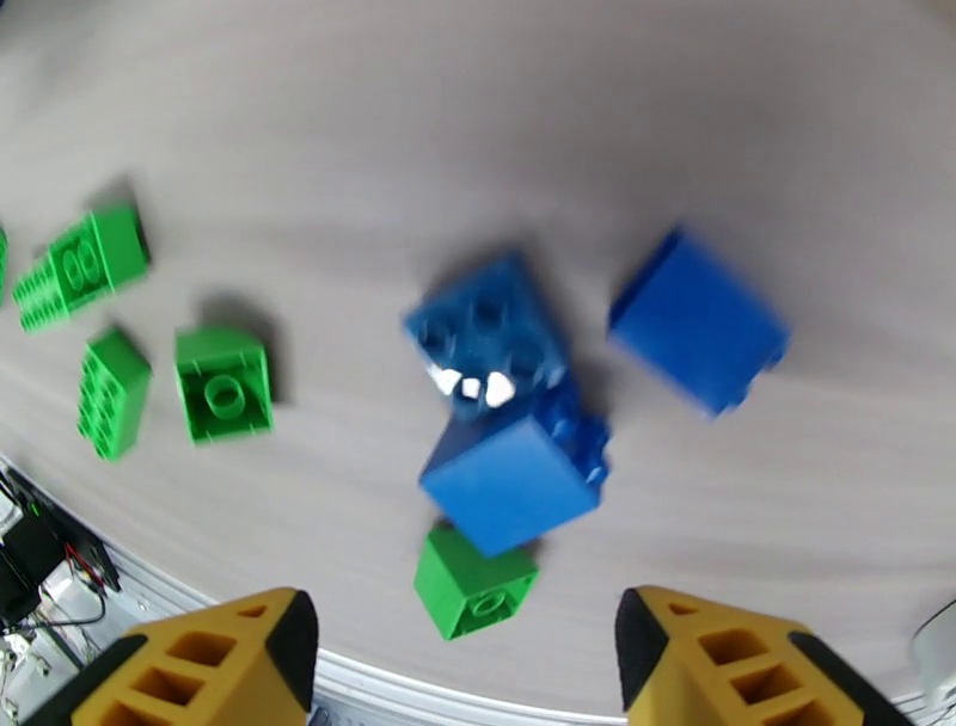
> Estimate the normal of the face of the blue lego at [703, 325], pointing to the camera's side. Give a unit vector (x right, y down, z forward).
[-0.24, 0.40, -0.89]
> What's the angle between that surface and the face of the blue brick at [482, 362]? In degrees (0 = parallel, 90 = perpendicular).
6°
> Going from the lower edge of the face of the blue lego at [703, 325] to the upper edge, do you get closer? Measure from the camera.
yes
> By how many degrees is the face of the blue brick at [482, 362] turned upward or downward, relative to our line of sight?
down by 19°
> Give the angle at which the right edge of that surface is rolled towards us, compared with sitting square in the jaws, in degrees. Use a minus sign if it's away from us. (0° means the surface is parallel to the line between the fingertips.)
11
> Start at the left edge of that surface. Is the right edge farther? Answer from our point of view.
no
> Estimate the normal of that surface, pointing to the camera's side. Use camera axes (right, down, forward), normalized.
[-0.18, 0.32, -0.93]
